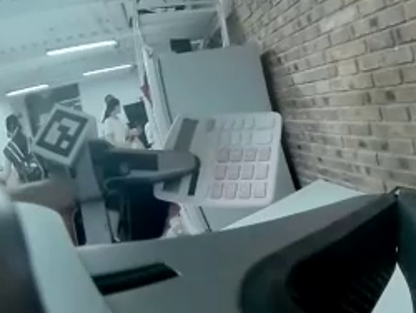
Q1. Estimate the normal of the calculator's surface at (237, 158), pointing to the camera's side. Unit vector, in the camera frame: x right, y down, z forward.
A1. [-0.40, -0.43, -0.81]

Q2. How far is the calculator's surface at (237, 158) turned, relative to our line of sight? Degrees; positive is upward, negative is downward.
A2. 26

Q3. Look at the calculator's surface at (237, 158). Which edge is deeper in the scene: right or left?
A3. The left edge

